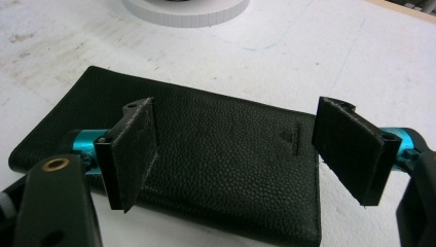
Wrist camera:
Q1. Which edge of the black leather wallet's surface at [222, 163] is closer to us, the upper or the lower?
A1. The lower edge

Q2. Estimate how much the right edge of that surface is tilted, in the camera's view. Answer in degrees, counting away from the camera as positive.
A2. 4

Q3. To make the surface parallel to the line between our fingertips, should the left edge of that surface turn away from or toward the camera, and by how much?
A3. Turn it away from the camera by 2 degrees

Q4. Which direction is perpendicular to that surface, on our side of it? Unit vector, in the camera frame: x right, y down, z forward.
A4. x=0.05, y=-0.58, z=-0.81

